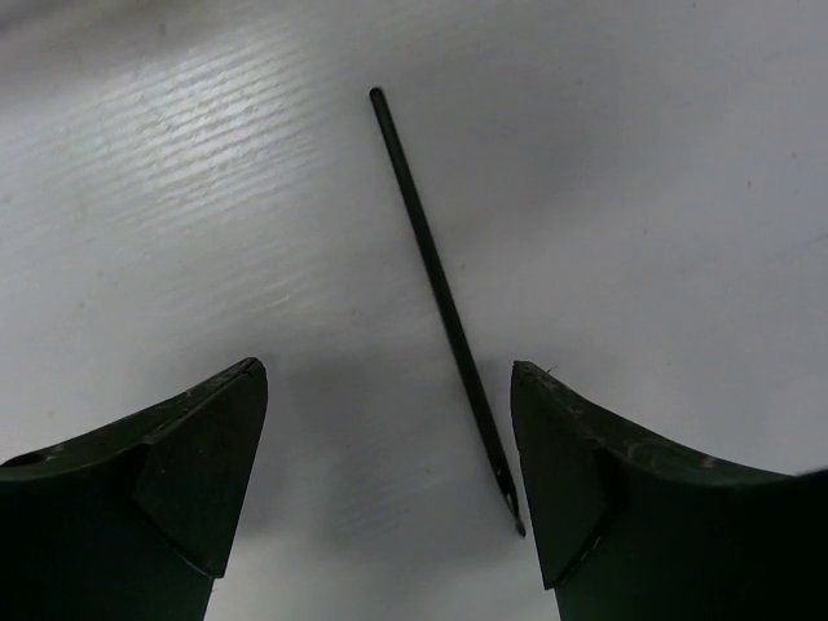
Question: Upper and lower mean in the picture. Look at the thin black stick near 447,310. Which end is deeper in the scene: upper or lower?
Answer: the lower end

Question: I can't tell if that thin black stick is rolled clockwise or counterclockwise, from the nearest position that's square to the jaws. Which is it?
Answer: counterclockwise

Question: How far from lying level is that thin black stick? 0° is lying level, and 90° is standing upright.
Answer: 0°

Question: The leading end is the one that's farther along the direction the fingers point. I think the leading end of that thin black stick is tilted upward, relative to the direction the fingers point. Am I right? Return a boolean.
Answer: true

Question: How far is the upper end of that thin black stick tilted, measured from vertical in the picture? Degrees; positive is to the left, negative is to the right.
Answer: 18

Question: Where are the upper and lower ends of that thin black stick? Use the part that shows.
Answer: 374,87 and 522,535

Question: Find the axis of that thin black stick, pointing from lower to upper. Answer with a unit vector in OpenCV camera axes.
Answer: x=-0.32, y=-0.92, z=-0.24

